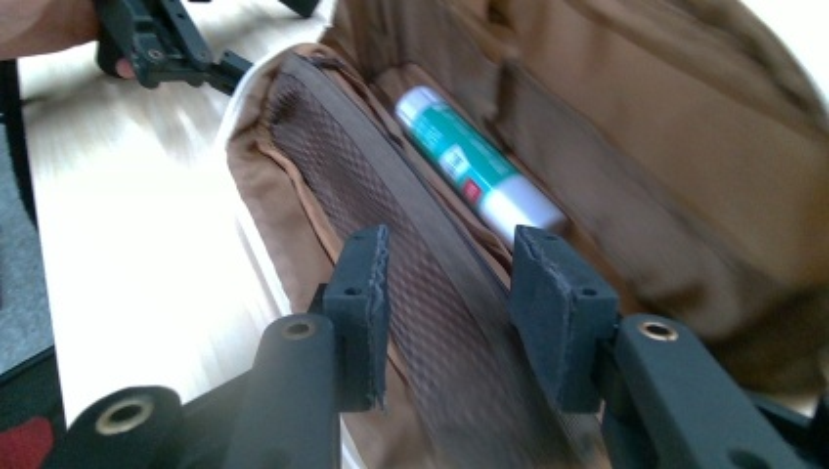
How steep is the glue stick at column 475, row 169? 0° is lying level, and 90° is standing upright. 1°.
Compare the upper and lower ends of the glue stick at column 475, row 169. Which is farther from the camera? The upper end.
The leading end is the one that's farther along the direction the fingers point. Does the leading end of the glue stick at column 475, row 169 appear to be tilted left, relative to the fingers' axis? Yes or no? Yes.
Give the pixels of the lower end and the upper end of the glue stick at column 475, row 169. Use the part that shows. column 545, row 244 and column 405, row 94
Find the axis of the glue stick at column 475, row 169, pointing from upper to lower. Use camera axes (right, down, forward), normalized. [0.52, 0.71, -0.48]
